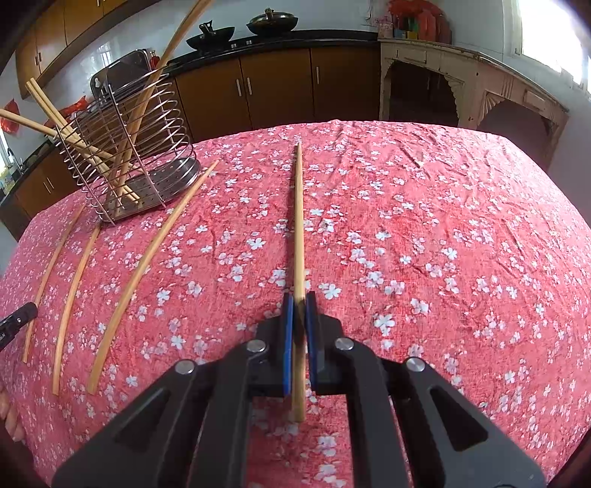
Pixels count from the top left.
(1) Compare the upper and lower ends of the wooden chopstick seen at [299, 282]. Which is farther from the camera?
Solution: The upper end
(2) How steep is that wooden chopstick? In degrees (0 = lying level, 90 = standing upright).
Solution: 0 degrees
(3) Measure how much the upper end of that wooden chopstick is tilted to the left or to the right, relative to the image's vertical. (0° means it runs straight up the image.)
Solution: 0 degrees
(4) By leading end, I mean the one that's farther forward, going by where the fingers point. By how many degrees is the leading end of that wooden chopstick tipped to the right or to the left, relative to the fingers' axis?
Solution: 0 degrees
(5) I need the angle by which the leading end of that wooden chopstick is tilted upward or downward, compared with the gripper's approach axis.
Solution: Upward by 35 degrees
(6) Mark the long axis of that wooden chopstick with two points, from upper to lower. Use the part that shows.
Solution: [299, 142] and [299, 421]
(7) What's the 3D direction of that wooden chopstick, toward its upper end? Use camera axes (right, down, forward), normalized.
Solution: x=0.01, y=-0.76, z=0.65
